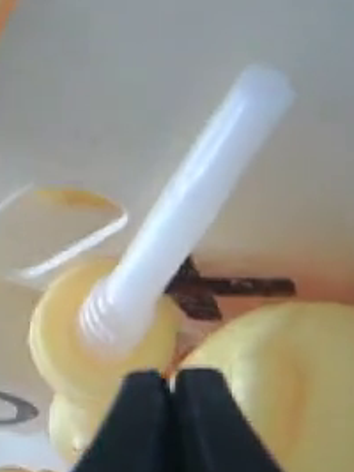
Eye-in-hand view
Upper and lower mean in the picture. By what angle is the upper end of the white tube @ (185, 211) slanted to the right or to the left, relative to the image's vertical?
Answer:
33° right
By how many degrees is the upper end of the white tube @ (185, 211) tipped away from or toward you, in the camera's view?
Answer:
46° toward
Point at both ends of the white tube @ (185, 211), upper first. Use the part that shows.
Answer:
(276, 70) and (94, 353)
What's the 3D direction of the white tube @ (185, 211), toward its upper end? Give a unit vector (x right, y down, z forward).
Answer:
[0.38, -0.59, -0.71]
